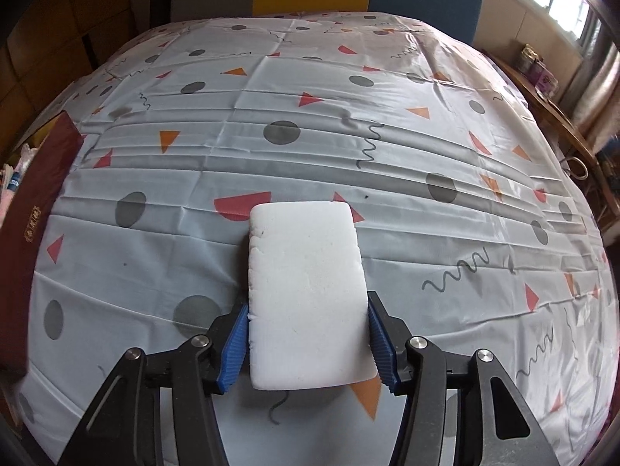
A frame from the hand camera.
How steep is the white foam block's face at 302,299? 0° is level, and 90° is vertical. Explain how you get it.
Normal (right, down, forward): (0.05, -0.45, -0.89)
Up: (0.08, -0.45, -0.89)
Result: 2 degrees
